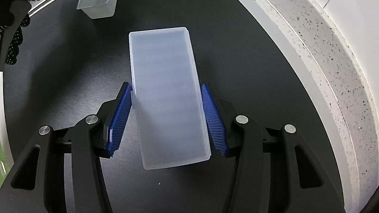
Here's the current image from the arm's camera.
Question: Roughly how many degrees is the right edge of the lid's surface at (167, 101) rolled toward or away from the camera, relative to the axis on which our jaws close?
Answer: 1 degree away from the camera.

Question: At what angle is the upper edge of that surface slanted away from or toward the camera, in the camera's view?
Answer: 5 degrees away from the camera.

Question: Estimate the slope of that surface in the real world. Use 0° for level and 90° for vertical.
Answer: 7 degrees.

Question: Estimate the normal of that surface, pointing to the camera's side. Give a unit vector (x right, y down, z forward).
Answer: [0.15, -0.06, -0.99]

